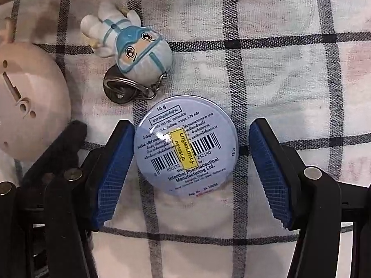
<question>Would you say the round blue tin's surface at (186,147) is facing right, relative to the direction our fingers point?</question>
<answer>No.</answer>
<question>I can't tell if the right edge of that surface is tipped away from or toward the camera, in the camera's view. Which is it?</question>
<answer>Toward.</answer>
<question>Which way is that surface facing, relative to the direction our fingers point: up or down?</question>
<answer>Up.</answer>
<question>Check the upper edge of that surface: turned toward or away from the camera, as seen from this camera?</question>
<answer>Toward.</answer>
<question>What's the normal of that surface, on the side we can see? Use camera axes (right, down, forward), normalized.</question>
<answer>(-0.18, 0.20, -0.96)</answer>
